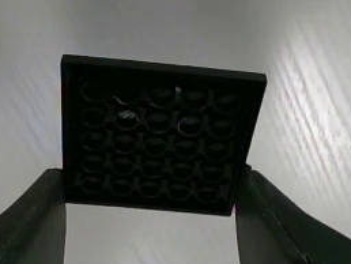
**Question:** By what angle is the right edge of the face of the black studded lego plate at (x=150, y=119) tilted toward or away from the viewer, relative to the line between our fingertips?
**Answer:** toward by 1 degree

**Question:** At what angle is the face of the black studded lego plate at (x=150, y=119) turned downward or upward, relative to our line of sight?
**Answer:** down by 36 degrees

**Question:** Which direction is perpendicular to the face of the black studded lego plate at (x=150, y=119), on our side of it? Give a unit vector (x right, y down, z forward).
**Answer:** (0.01, 0.60, -0.80)

